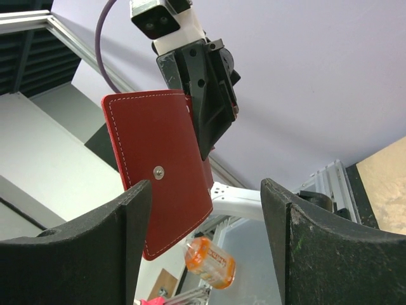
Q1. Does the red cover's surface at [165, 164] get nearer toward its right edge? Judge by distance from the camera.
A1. no

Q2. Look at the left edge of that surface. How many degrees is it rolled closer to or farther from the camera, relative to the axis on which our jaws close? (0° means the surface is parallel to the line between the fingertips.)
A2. closer to the camera by 55 degrees

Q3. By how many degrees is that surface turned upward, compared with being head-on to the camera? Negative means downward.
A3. 8

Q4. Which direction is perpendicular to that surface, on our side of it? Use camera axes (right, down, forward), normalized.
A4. x=0.81, y=-0.12, z=-0.58

